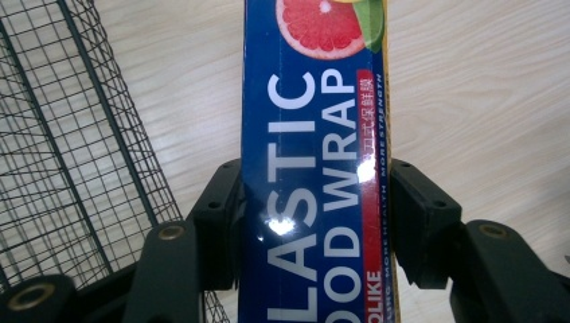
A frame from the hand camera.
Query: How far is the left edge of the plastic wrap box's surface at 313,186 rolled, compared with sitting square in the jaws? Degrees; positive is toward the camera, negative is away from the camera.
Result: -6
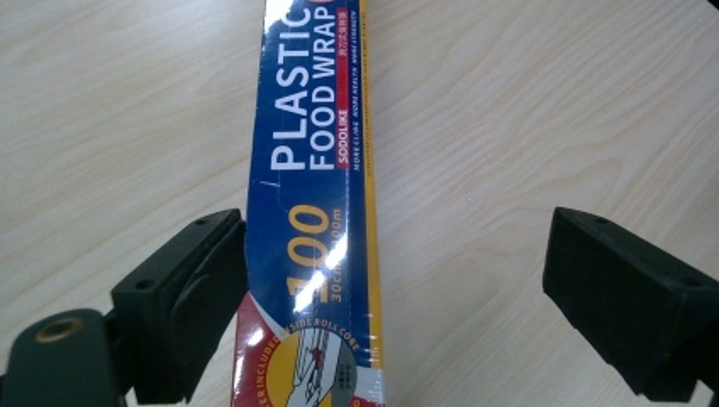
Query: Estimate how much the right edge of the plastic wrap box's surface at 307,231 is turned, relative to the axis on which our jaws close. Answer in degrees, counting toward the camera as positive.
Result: -5
